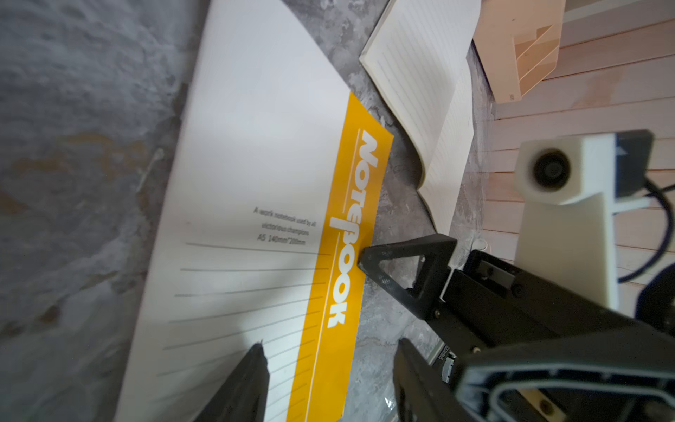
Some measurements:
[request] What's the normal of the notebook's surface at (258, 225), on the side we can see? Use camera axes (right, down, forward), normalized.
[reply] x=0.75, y=0.11, z=-0.66
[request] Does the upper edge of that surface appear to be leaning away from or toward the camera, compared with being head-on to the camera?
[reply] Toward.
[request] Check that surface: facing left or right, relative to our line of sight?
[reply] Right.
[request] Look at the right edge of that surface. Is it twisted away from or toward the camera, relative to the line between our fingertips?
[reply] Away.
